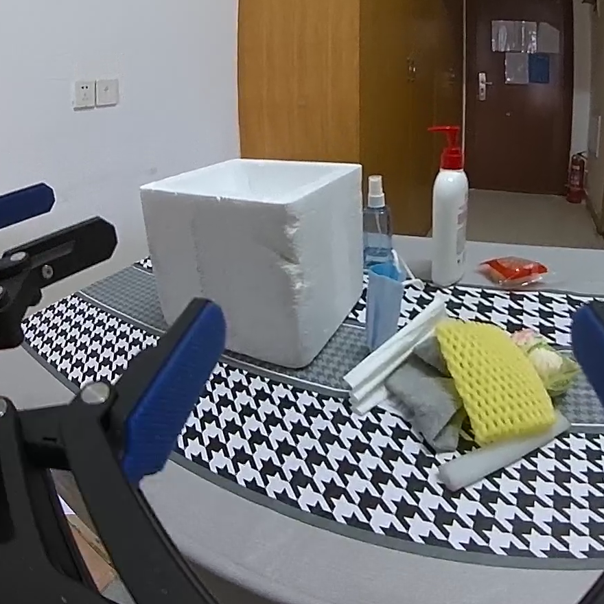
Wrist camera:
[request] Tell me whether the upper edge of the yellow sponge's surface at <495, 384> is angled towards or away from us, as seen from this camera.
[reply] Away from us
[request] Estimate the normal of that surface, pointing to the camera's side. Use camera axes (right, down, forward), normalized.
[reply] (0.01, -0.72, -0.69)
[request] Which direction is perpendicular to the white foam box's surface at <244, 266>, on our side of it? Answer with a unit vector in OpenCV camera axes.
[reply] (-0.43, 0.46, -0.78)
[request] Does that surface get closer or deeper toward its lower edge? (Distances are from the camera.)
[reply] Deeper
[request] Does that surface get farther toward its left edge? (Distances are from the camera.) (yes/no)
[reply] Yes
